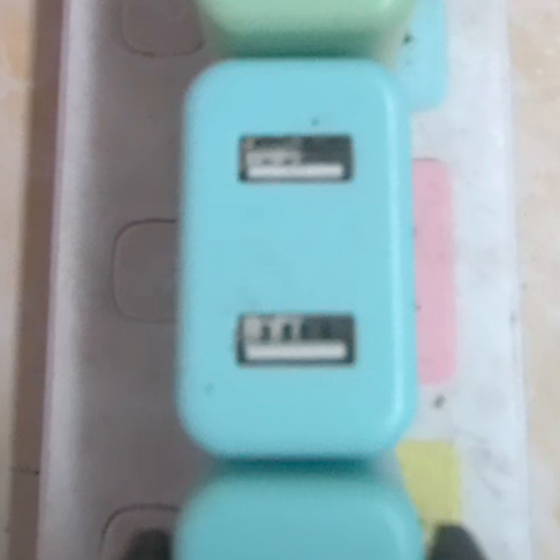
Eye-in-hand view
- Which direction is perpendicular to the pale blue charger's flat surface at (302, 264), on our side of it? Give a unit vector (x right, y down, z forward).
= [-0.02, -0.02, -1.00]
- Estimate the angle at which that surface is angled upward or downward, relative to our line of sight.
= 2° up.
